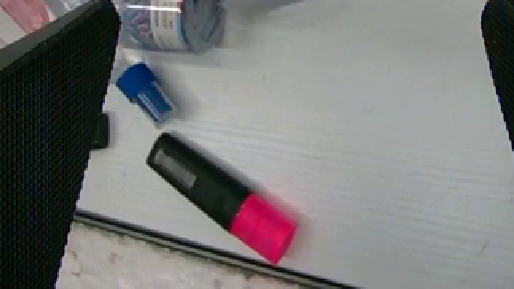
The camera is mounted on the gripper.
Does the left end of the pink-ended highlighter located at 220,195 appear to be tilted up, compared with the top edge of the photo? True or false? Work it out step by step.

Ends: left 154,144; right 288,248
Result: True.

